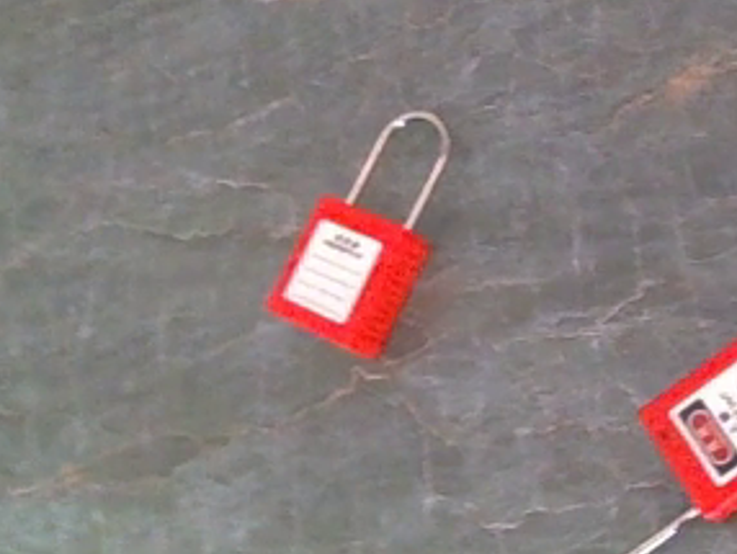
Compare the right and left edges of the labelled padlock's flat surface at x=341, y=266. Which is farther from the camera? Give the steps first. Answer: Normal (right, down, forward): [-0.50, -0.28, -0.82]
Result: the left edge
